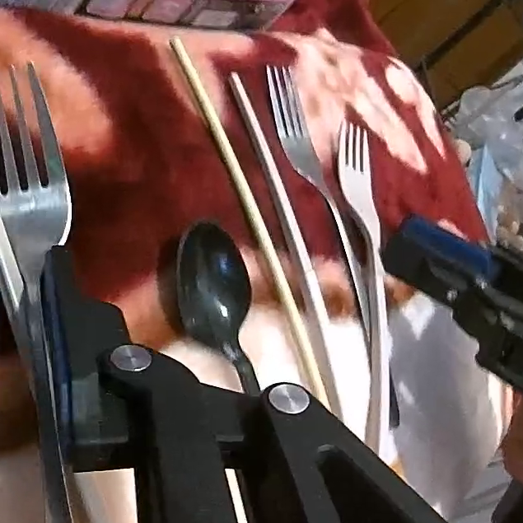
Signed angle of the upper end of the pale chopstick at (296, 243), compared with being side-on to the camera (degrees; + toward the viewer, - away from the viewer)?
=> -7
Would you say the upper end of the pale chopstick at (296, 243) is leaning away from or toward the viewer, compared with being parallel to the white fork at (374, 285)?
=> Toward the viewer.
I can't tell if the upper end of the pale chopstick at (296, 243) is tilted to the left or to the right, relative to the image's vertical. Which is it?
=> To the left.
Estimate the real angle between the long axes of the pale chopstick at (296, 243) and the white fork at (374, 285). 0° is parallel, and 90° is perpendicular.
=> 20°.
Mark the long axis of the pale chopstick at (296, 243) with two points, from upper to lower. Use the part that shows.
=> (232, 72) and (340, 417)
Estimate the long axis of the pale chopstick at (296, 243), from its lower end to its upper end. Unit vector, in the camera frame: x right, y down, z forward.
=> (-0.31, -0.95, 0.09)
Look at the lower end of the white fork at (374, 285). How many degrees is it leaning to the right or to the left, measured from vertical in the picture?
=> 6° to the right.
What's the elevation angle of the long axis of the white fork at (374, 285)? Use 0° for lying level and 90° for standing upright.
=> 1°.
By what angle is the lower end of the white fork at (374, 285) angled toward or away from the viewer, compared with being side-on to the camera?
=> 17° toward the viewer.
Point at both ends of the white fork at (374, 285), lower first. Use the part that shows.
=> (379, 452) and (345, 120)
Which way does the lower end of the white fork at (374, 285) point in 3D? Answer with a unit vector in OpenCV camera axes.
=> (0.07, 0.94, -0.34)
